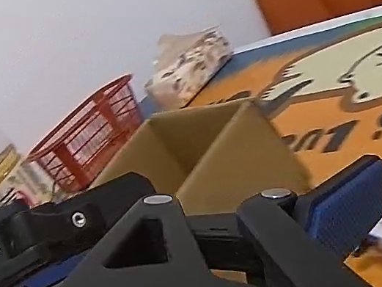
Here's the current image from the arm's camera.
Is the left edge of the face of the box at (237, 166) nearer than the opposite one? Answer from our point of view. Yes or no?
Yes.
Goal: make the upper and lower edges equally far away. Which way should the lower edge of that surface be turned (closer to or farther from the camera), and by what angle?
Turn it farther from the camera by 11°.
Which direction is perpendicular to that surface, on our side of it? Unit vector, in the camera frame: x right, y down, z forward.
(0.47, -0.18, -0.87)
